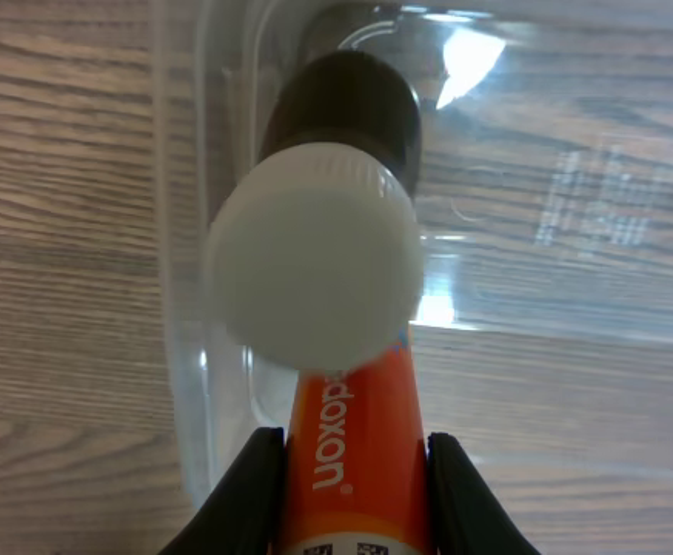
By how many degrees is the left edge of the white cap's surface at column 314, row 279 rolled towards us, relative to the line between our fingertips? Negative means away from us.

-1

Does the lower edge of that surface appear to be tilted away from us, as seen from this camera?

yes

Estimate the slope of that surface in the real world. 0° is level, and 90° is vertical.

1°

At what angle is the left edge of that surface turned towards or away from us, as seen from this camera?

5° away from us

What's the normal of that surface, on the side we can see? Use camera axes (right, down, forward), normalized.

x=-0.04, y=0.42, z=-0.91

